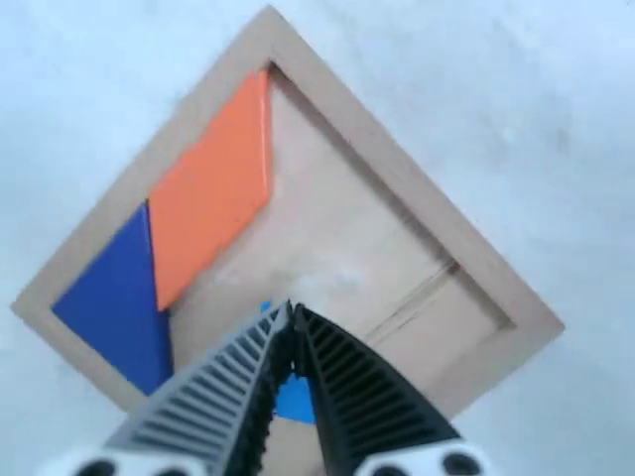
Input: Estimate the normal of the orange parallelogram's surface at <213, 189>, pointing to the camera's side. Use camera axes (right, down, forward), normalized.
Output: x=-0.04, y=0.22, z=-0.97
